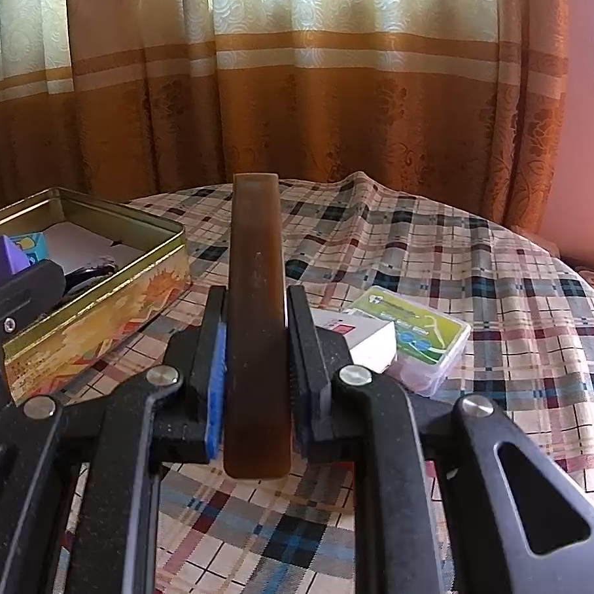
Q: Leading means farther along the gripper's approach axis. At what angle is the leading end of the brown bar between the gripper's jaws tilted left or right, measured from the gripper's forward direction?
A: 1 deg left
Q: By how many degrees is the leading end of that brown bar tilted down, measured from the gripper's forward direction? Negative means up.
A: -34
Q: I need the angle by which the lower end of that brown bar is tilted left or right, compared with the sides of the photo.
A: 1 deg right
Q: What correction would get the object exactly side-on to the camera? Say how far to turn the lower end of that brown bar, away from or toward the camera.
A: turn it 26 deg away from the camera
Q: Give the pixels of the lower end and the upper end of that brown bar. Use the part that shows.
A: (259,478) and (255,173)
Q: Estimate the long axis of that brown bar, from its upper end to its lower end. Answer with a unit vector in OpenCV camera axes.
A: x=0.07, y=0.89, z=-0.44
